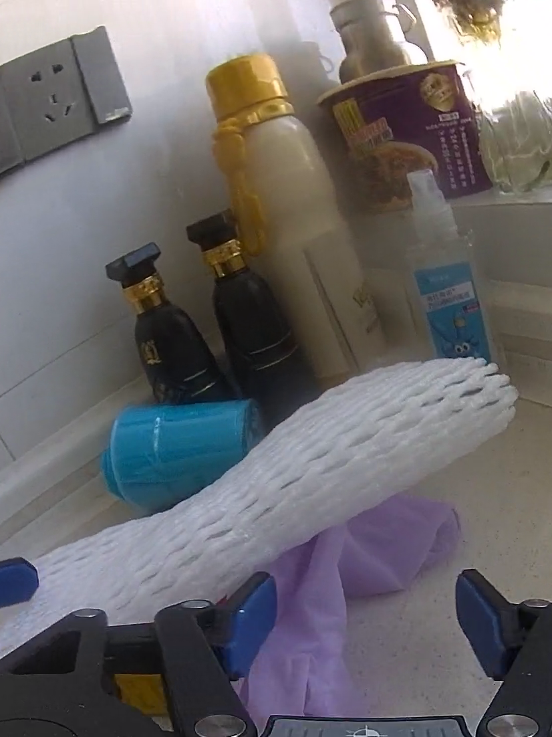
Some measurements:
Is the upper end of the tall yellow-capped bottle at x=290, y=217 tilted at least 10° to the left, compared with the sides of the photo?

yes

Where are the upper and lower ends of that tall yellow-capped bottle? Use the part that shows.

x=224, y=62 and x=356, y=375

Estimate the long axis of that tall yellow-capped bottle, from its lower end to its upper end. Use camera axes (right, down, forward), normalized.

[-0.41, -0.89, -0.19]

